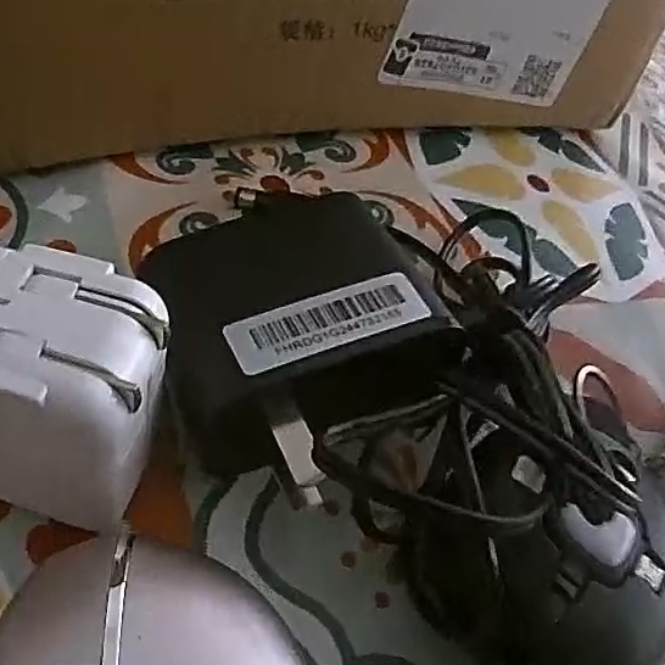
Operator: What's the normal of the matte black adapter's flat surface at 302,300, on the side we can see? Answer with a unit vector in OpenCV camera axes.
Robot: (0.07, -0.64, -0.76)
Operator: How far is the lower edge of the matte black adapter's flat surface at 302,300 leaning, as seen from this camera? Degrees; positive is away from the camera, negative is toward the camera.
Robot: -42
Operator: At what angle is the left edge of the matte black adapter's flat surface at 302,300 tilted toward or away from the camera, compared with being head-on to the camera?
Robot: toward by 3°
